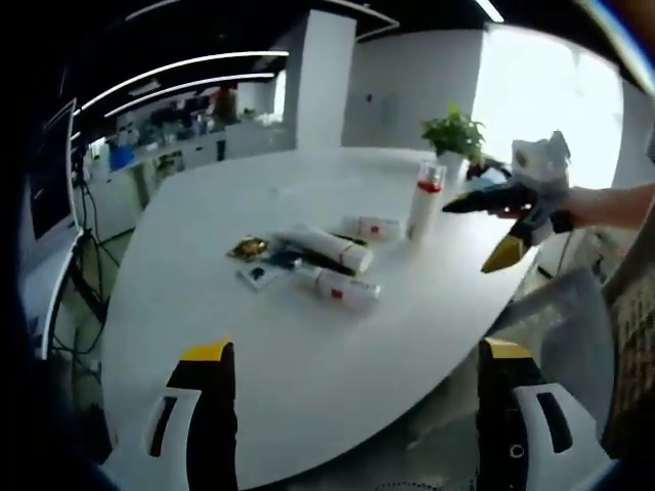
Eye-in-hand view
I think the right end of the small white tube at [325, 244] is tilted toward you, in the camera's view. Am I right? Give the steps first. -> Ends: right [371, 262]; left [280, 226]
Axis, left to right (right, down, forward): (0.79, 0.31, -0.53)
Result: Yes.
